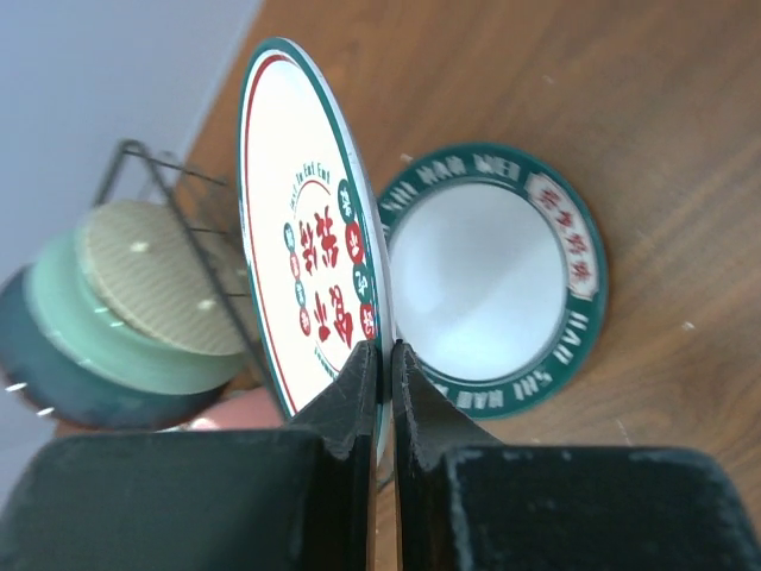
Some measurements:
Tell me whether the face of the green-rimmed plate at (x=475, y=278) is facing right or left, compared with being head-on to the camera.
left
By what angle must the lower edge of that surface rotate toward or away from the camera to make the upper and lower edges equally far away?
turn it 1° toward the camera
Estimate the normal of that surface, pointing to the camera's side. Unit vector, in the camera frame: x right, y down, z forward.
[-0.60, 0.02, -0.80]
